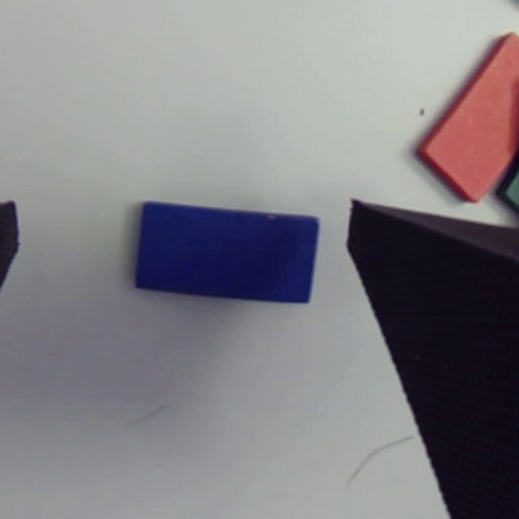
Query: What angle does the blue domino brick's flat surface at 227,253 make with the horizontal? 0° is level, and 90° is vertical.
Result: 1 deg
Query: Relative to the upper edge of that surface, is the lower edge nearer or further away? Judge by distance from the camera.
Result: further away
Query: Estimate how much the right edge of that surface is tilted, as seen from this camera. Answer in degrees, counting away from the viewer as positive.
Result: 2
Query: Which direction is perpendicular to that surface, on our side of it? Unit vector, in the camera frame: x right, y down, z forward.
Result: (0.08, 0.21, -0.97)
